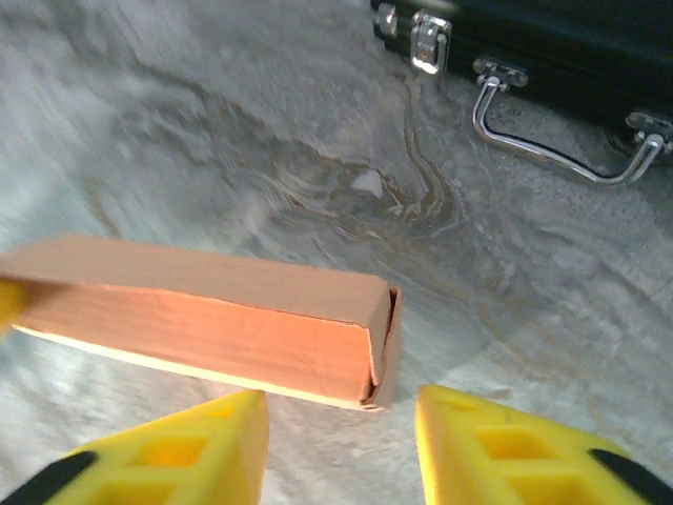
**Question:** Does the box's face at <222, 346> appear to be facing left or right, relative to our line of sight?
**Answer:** left

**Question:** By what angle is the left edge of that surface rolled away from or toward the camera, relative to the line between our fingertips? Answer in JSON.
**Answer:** {"direction": "away", "degrees": 8}

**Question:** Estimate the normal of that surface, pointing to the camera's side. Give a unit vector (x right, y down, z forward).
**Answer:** x=-0.14, y=-0.29, z=-0.95

